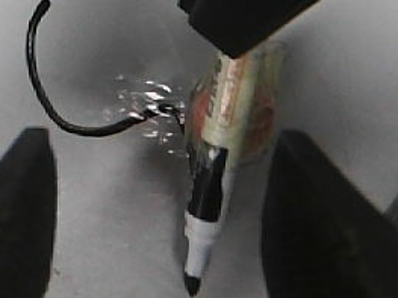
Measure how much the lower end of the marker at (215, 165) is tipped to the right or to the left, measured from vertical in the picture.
13 deg to the left.
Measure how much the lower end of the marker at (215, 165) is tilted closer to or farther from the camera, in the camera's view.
30 deg farther from the camera.
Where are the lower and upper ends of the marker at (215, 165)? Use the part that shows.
(186, 294) and (242, 46)
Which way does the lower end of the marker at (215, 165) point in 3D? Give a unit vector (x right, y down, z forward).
x=-0.20, y=0.86, z=0.47
